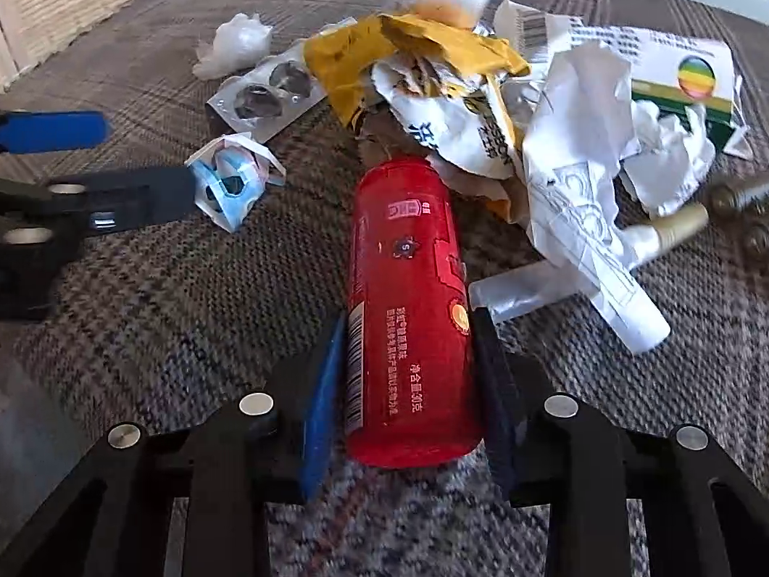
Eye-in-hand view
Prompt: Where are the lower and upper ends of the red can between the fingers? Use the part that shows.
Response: column 423, row 466 and column 391, row 158

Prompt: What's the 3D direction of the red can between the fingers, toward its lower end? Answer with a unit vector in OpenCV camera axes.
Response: x=0.05, y=0.81, z=-0.58

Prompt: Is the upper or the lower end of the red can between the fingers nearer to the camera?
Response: lower

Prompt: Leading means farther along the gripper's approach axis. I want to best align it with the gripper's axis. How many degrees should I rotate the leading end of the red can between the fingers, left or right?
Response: turn it right by 5°

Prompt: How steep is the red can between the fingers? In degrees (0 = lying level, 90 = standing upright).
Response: 0°

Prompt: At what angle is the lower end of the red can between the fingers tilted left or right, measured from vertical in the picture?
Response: right by 6°

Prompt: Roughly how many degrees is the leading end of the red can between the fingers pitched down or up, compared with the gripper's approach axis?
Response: up by 30°

